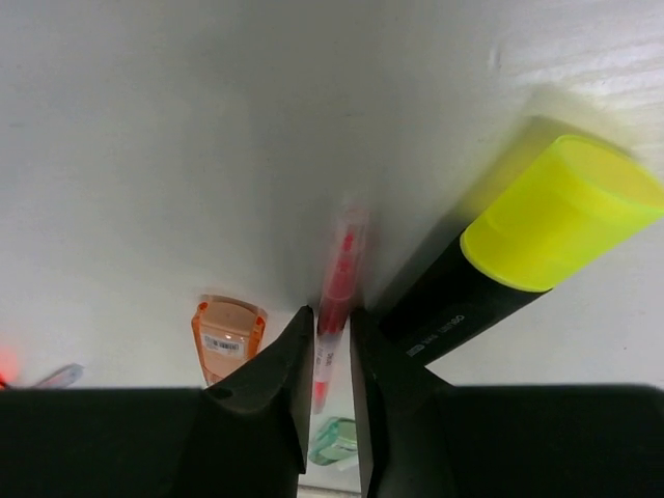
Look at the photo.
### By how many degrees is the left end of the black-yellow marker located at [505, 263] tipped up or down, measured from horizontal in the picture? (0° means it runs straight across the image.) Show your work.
Ends: left [397, 349]; right [633, 159]
Result: Down by 39°

